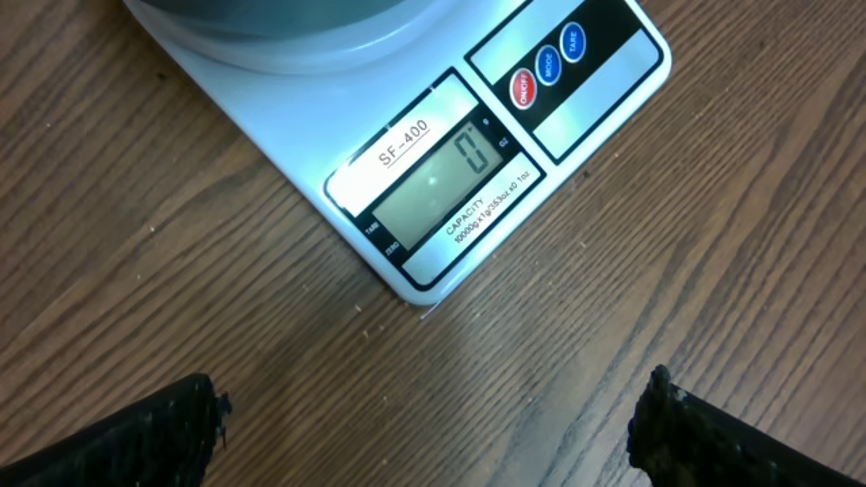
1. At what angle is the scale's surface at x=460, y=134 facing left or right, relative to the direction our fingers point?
10 degrees right
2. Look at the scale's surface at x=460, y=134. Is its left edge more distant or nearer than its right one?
nearer
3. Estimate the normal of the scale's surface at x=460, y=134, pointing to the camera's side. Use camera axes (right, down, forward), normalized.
[0.15, 0.01, -0.99]
